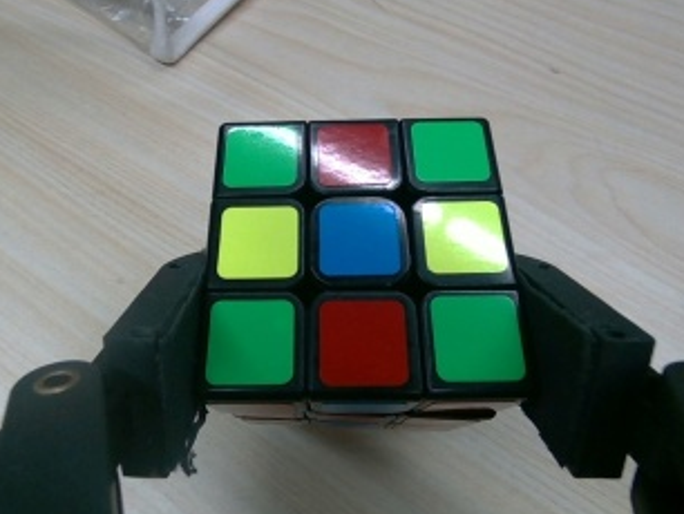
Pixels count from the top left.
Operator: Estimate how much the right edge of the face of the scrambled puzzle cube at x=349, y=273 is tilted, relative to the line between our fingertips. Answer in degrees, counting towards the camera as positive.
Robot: 2
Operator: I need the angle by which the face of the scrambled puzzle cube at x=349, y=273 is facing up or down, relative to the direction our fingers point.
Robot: 41° up
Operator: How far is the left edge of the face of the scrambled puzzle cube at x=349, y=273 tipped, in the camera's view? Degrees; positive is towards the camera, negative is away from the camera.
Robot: 3
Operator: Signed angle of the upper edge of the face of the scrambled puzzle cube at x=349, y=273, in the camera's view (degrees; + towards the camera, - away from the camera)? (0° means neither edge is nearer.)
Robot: -20
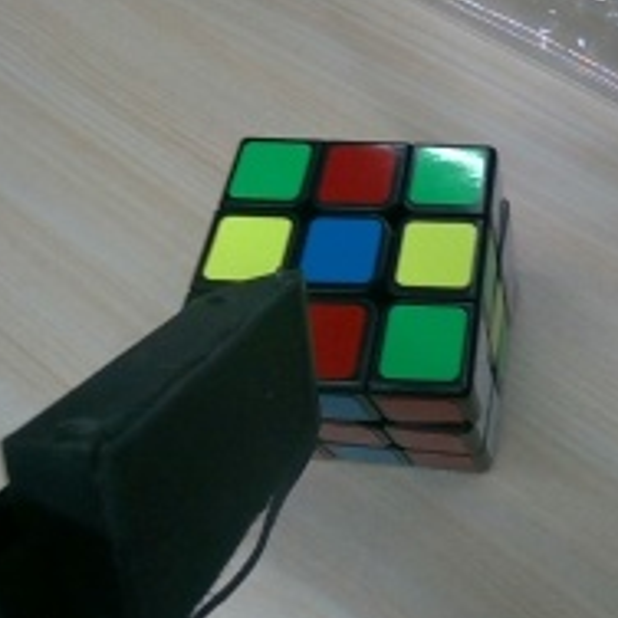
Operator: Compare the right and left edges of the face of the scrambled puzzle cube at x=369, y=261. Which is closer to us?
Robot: Right
